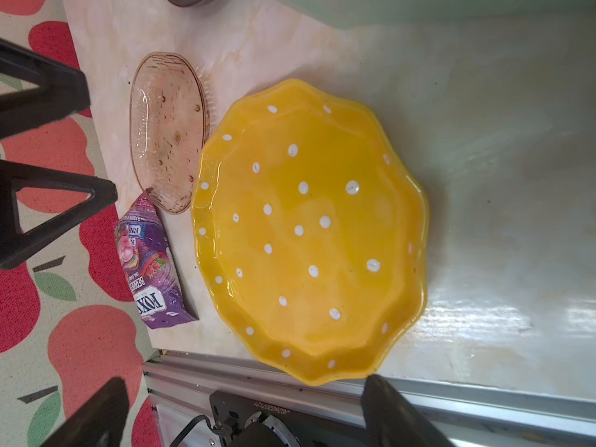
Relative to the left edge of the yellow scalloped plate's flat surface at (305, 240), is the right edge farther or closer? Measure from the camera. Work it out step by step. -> Normal (right, down, forward): (-0.56, 0.15, -0.82)
Result: closer
